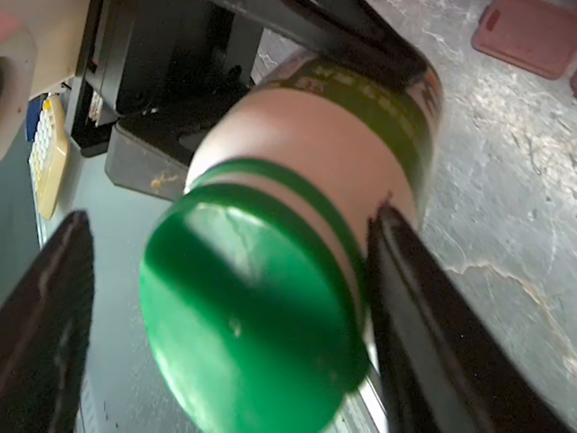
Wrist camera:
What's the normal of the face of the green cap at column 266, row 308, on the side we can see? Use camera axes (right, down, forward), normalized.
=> [-0.20, 0.35, -0.92]
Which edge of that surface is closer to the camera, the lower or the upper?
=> the upper edge
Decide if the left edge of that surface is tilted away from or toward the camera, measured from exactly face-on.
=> away from the camera
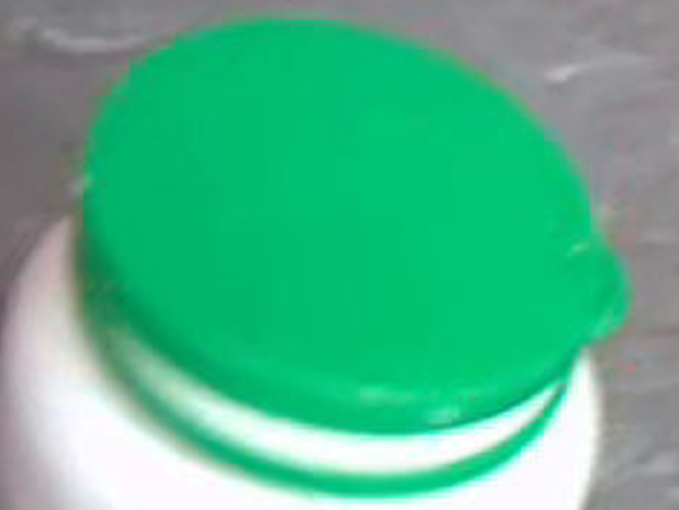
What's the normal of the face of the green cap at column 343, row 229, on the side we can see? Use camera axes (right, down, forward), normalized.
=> [0.14, -0.57, -0.81]
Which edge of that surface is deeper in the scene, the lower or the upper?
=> the upper edge
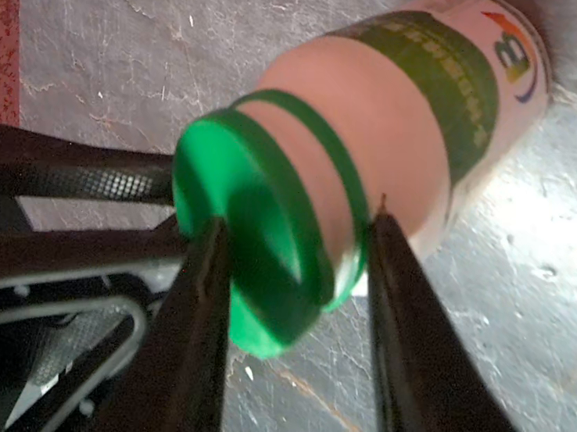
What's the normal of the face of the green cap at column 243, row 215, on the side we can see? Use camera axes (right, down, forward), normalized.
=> [-0.68, 0.31, -0.66]
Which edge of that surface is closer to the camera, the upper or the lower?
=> the upper edge
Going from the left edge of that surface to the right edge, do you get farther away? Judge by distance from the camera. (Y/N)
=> N
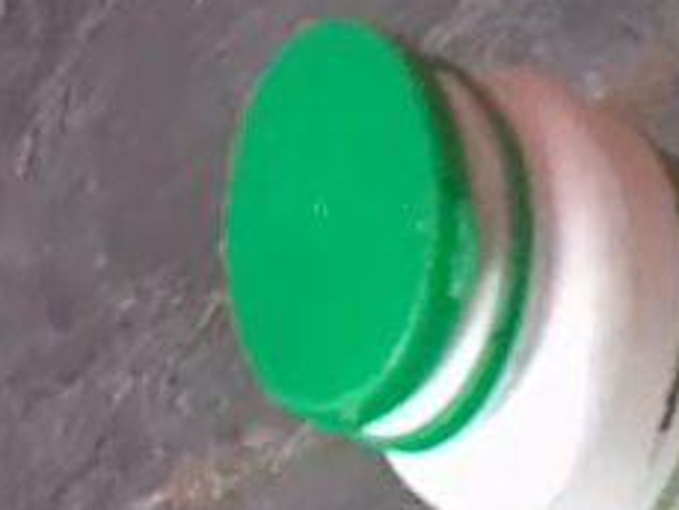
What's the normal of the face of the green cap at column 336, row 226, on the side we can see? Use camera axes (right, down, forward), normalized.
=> [-0.75, -0.20, -0.62]
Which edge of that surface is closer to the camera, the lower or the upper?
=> the lower edge
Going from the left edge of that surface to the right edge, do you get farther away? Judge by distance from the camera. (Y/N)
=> N
